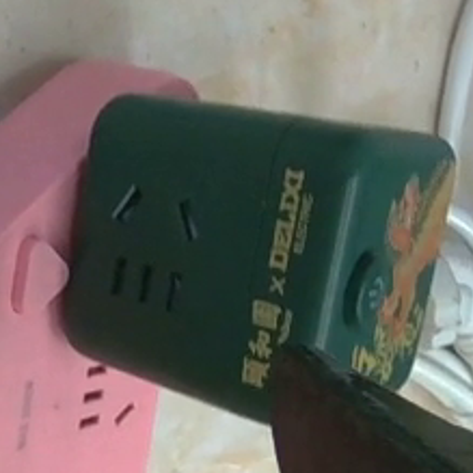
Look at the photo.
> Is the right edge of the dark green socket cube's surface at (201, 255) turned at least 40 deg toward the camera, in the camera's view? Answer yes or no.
No
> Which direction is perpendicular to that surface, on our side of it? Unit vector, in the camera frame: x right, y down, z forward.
[-0.46, 0.02, -0.89]
